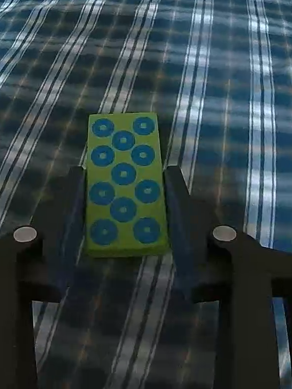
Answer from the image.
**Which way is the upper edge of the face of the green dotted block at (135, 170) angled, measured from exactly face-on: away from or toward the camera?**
Away.

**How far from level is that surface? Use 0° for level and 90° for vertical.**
3°.

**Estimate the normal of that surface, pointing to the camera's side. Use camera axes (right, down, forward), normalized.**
[0.03, -0.35, -0.94]

